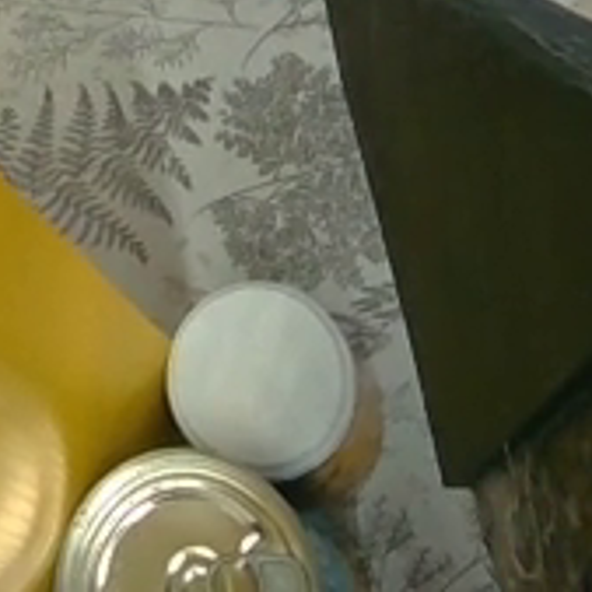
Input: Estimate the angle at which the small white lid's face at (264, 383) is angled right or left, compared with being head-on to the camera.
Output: 11 deg left.
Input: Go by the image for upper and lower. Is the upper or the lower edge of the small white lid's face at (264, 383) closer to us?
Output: Lower.
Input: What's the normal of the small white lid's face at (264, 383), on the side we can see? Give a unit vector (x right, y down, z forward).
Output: [-0.17, -0.26, -0.95]
